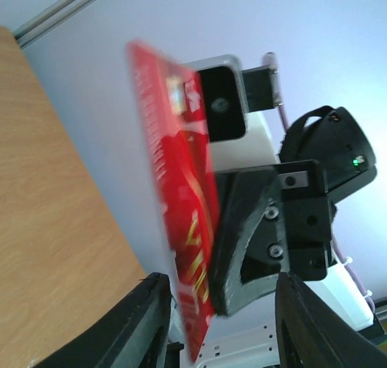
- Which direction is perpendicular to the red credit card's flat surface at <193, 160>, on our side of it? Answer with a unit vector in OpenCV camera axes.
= [0.94, -0.10, -0.32]
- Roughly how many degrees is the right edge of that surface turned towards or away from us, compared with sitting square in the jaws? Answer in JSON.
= {"direction": "away", "degrees": 76}
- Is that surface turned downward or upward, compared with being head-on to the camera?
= up
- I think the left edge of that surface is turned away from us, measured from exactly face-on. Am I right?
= no
